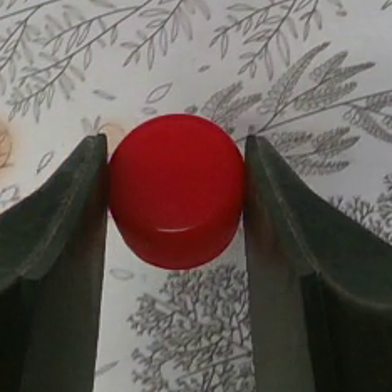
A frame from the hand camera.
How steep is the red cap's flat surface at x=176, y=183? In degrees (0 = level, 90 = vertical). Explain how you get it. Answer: Normal (right, down, forward): x=-0.01, y=-0.24, z=-0.97
Up: x=-0.24, y=0.20, z=-0.95
Result: 29 degrees
